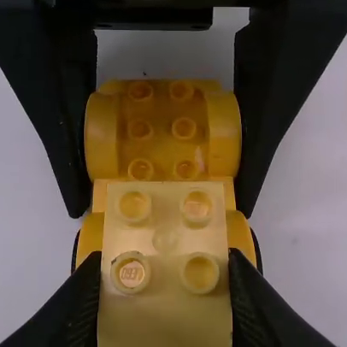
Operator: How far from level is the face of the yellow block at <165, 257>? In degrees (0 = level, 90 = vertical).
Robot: 2°
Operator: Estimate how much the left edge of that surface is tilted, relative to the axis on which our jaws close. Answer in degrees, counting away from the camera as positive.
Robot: -1
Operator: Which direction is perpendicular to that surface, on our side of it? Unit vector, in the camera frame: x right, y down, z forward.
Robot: x=0.03, y=-0.34, z=-0.94
